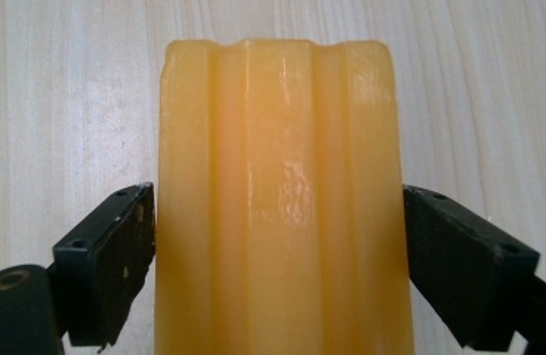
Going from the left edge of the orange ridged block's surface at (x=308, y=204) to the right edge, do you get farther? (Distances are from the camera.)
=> Yes.
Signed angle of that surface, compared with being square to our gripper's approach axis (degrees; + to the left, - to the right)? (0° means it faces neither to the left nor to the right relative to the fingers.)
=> -4
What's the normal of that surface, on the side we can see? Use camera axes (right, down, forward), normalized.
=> x=0.17, y=-0.13, z=-0.98
